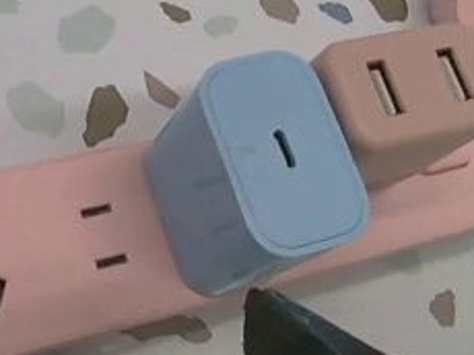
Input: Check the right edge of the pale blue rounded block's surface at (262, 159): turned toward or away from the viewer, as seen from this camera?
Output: away from the viewer
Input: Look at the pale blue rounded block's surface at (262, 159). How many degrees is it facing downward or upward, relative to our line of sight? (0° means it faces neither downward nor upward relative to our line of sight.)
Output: upward by 19 deg
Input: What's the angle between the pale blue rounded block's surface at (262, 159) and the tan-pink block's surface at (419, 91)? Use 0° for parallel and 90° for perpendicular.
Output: 2 deg
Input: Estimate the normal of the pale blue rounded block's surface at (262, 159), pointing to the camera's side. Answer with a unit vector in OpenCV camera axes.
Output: x=0.33, y=-0.29, z=-0.90
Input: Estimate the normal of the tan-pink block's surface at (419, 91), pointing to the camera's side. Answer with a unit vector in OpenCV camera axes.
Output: x=0.34, y=-0.32, z=-0.89
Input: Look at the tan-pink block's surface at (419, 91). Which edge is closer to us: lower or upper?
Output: the lower edge
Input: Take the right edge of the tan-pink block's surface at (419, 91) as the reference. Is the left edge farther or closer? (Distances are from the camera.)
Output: closer
